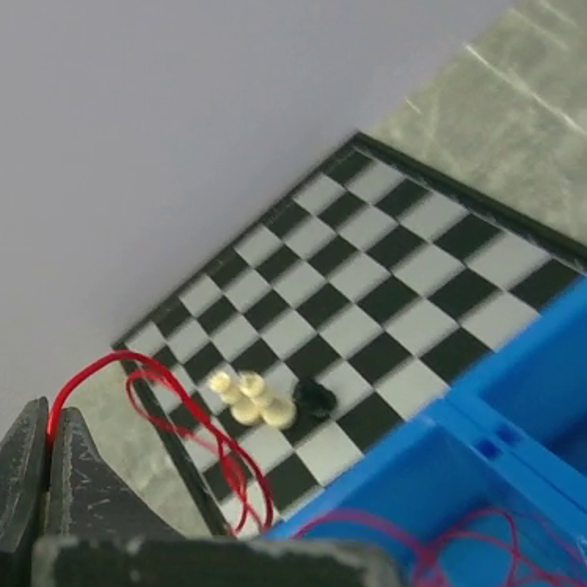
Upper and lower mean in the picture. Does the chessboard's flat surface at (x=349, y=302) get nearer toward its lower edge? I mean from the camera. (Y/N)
Y
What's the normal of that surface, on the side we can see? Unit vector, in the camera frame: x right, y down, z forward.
[-0.40, -0.56, -0.73]
